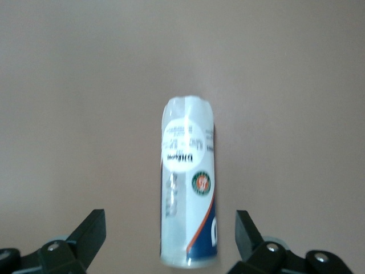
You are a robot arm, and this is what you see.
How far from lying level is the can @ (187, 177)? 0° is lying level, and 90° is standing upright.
1 degree.
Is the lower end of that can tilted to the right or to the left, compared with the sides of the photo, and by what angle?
0 degrees.
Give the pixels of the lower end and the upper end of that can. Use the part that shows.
(187, 268) and (188, 96)
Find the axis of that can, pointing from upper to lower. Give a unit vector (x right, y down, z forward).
x=-0.01, y=0.98, z=-0.21
